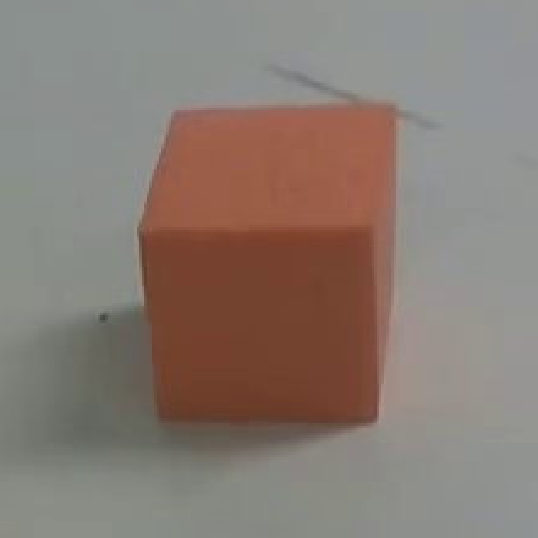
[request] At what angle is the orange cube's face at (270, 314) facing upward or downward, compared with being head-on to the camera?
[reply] 36 degrees down.
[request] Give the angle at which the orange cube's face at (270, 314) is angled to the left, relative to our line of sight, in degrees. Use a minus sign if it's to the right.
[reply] 8
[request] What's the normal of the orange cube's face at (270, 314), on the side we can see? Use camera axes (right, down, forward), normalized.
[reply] (-0.11, 0.57, -0.81)
